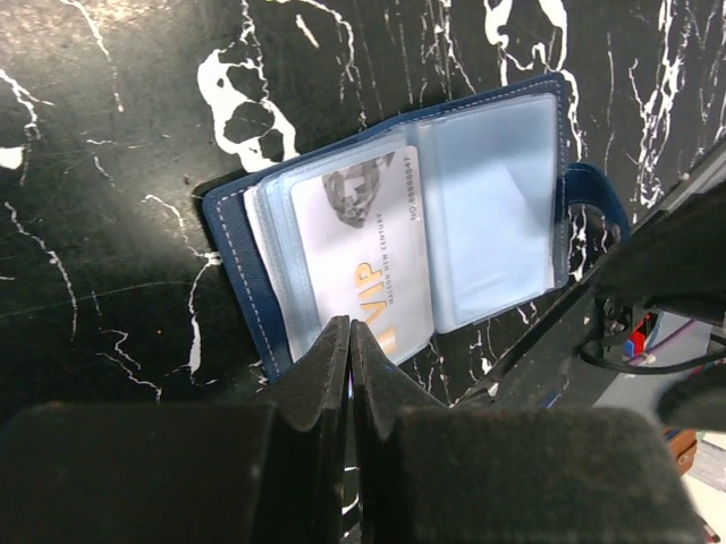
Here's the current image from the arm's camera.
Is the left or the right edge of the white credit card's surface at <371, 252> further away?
right
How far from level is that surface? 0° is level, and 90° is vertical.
2 degrees
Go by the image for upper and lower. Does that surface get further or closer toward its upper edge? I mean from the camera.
closer
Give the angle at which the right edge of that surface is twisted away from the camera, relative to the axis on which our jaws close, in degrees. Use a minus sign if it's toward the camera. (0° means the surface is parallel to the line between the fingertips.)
36
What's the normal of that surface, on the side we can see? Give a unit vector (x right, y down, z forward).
(0.61, 0.28, -0.74)
